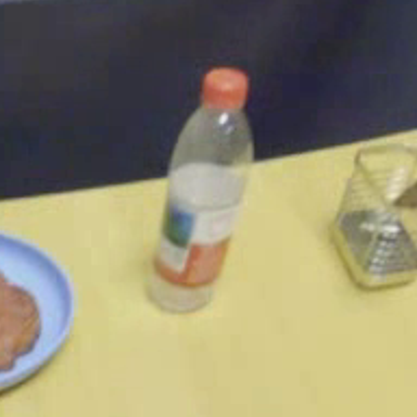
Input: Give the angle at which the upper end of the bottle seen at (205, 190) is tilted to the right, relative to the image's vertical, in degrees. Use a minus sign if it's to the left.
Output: 12
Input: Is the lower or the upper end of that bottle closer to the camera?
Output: the upper end
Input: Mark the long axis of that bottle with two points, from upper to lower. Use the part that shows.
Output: (226, 67) and (172, 312)
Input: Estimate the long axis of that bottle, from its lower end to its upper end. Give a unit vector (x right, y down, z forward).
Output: (0.17, -0.86, -0.48)
